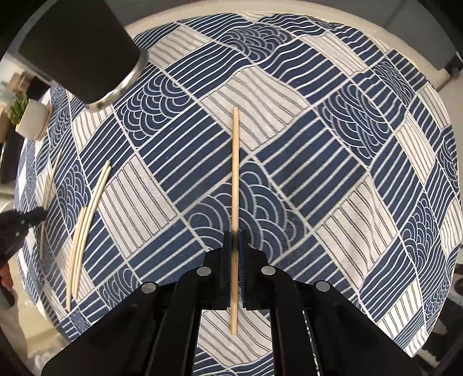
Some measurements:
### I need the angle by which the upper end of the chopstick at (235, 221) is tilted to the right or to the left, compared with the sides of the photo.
0 degrees.

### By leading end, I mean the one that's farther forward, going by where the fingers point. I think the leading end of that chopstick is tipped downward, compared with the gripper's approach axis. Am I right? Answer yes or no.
No.

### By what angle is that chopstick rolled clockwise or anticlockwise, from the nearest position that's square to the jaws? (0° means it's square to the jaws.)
0 degrees.

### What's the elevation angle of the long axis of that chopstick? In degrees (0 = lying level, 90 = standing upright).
3 degrees.

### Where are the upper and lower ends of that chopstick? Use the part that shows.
(235, 106) and (234, 334)

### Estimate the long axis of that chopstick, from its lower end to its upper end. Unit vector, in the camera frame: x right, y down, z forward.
x=0.01, y=-0.98, z=0.19

